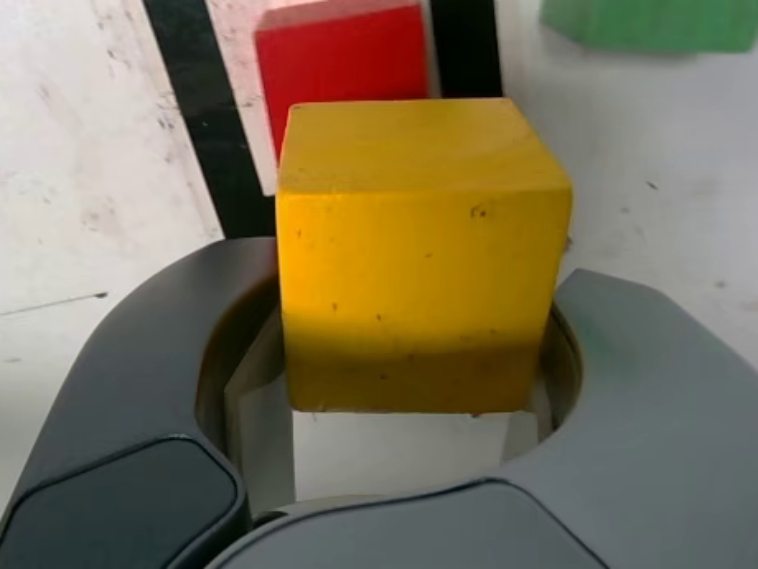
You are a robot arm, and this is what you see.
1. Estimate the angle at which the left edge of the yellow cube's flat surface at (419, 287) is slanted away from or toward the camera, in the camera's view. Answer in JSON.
{"direction": "toward", "degrees": 5}
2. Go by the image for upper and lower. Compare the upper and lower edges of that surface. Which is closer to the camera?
The upper edge
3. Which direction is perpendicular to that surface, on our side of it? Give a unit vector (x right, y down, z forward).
x=0.03, y=0.47, z=-0.88
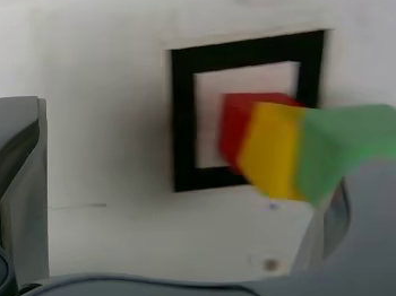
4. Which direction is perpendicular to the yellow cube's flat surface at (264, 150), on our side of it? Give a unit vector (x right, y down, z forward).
x=-0.94, y=-0.01, z=-0.34
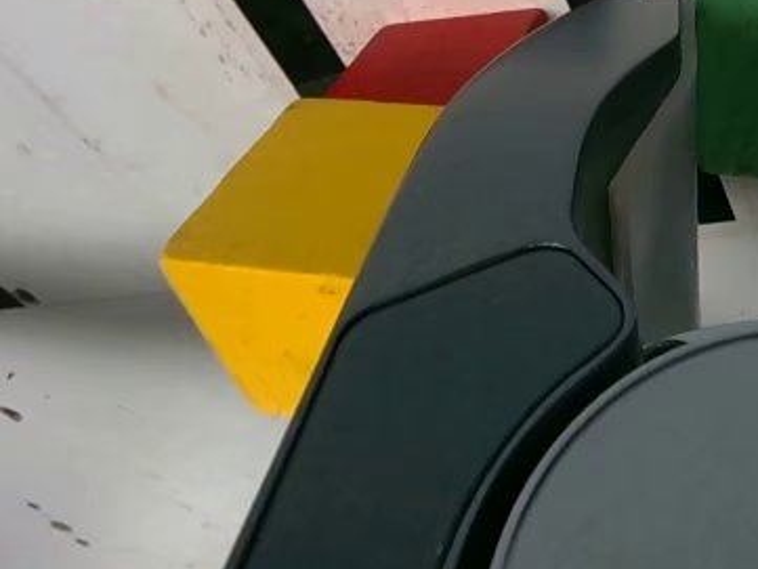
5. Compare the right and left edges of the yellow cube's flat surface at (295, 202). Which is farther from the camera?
The left edge
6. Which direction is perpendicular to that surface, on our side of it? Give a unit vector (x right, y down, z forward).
x=-0.32, y=-0.62, z=-0.71
